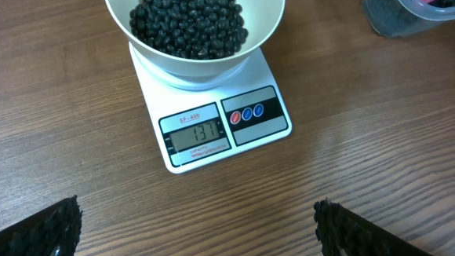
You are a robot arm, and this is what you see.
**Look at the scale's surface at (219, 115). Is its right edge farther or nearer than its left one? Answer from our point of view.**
Farther

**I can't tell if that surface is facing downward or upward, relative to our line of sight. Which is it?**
Up

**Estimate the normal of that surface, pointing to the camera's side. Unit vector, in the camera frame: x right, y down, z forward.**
[0.22, -0.17, -0.96]

